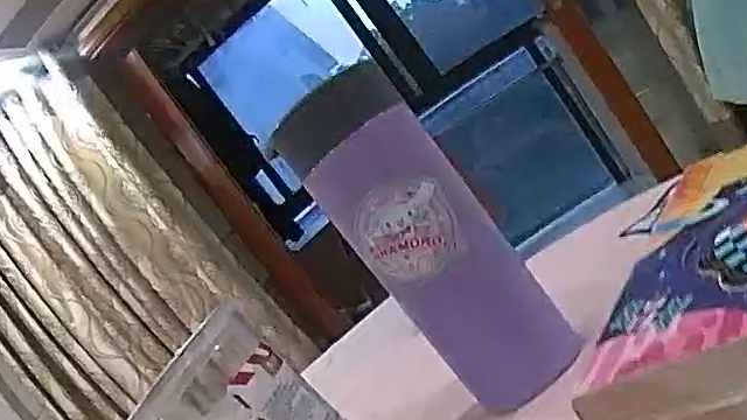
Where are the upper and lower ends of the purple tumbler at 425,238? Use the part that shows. 312,90 and 543,390
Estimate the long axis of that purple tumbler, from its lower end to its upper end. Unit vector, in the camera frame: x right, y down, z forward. x=-0.62, y=-0.78, z=0.03
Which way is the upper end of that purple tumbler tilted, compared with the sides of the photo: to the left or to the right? left
